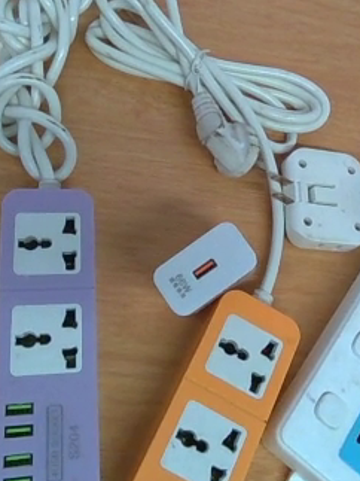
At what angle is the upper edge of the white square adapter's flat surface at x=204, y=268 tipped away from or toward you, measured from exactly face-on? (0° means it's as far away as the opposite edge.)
1 degree away

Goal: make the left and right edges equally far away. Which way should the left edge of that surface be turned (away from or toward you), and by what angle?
turn it 1 degree toward me

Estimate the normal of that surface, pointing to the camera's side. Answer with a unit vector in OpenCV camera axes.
[-0.06, -0.06, -1.00]

